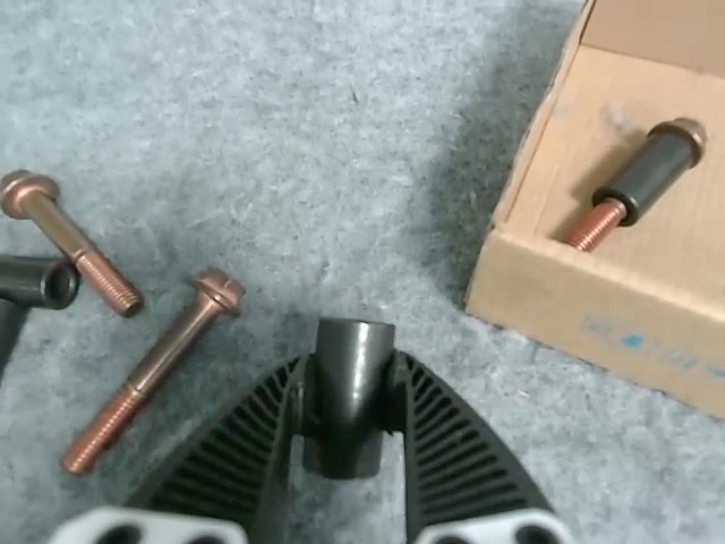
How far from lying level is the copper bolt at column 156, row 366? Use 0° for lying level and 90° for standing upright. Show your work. Ends: upper column 231, row 276; lower column 69, row 471
Axis, lower to upper (right, down, forward): (0.57, -0.77, 0.27)
Up: (-0.07, -0.46, -0.88)
Result: 4 degrees.
